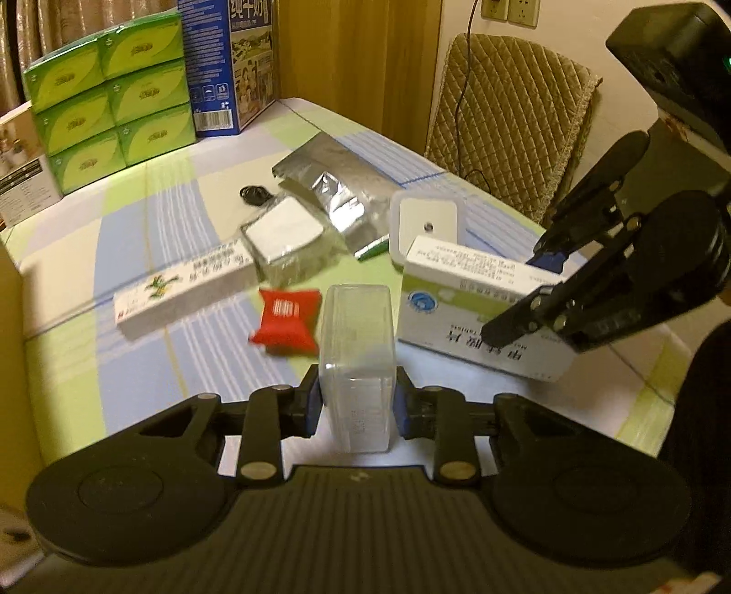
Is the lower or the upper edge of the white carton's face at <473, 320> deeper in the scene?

The lower edge

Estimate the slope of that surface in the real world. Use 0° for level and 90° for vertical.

89°

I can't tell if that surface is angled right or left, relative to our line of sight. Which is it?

Left

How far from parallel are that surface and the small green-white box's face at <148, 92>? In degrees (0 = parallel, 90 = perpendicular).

58°

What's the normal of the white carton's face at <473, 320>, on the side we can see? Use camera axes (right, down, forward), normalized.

(-0.39, 0.65, -0.65)

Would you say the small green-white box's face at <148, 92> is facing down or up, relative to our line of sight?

Down

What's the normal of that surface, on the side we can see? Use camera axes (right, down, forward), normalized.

(0.57, 0.66, -0.49)

